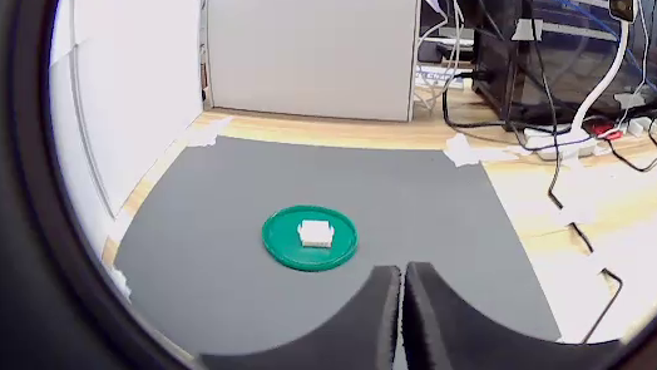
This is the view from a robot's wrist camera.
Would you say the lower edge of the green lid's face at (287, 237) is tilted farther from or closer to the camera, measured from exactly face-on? closer to the camera
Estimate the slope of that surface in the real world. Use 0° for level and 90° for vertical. 1 degree
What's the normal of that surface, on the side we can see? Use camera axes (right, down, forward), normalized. [-0.06, -0.82, -0.57]
